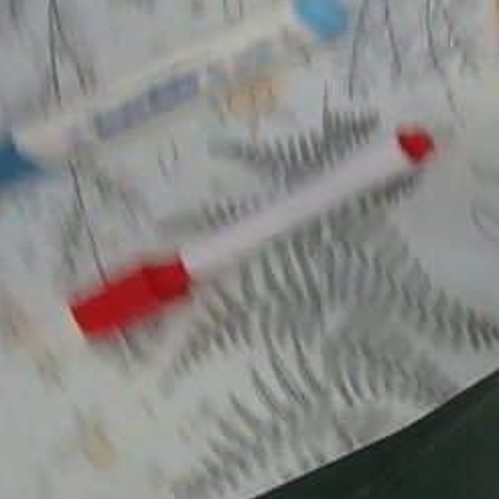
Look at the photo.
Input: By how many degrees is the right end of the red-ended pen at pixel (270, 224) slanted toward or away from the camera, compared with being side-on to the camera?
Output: toward by 34 deg
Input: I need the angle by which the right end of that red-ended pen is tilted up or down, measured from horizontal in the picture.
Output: up by 29 deg
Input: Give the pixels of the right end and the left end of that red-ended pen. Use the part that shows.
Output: (432, 134) and (78, 329)
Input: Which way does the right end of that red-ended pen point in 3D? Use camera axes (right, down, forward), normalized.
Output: (0.70, -0.45, -0.56)
